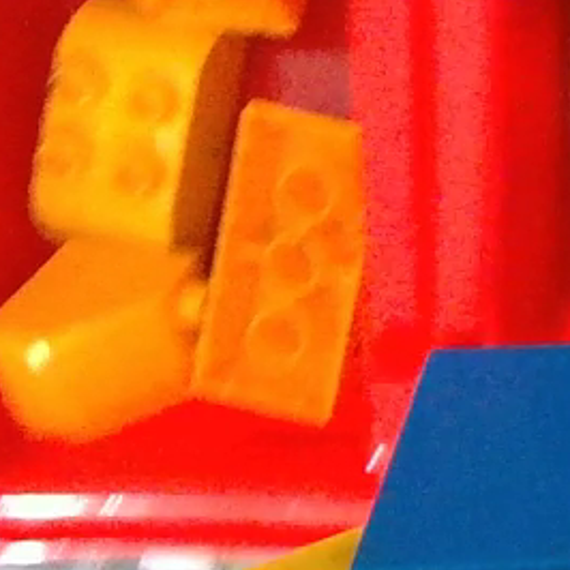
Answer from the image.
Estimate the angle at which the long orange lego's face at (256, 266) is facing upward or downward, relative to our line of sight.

8° downward.

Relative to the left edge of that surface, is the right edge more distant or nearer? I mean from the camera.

Nearer.

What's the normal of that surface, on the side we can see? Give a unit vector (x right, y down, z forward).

x=-0.46, y=0.14, z=-0.88

